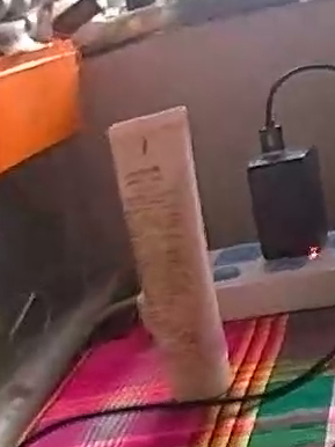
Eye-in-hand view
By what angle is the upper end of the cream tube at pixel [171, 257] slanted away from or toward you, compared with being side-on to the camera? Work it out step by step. Ends: upper [149, 114]; lower [203, 400]
Axis, lower to upper (right, down, forward): x=-0.22, y=-0.96, z=-0.16
Result: Toward by 12°
